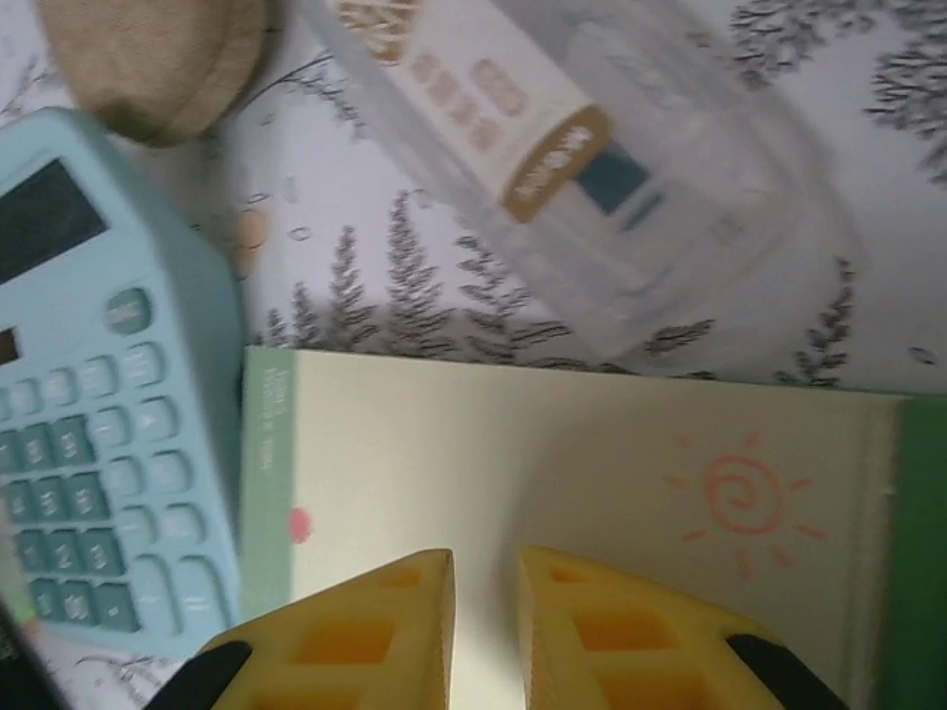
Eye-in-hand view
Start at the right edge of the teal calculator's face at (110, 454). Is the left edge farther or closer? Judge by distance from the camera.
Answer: farther
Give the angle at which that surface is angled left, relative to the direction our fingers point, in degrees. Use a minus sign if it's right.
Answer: 28
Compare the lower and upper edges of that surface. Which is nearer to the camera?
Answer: upper
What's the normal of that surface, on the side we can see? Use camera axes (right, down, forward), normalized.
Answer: x=-0.46, y=0.15, z=-0.87
